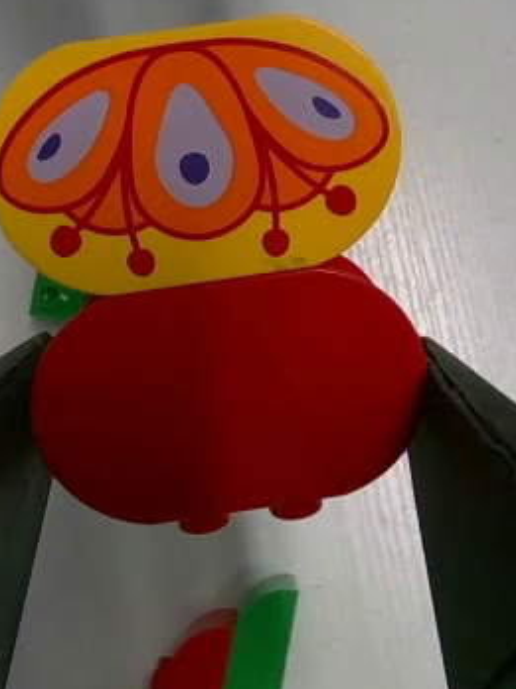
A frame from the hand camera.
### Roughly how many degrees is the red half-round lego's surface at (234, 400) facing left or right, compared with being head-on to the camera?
1° right

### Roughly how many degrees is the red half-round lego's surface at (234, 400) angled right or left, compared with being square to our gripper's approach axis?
5° right

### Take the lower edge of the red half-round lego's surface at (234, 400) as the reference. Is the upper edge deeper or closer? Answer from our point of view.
closer

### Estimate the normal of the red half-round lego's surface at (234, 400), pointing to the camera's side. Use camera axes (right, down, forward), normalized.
x=0.05, y=0.30, z=-0.95

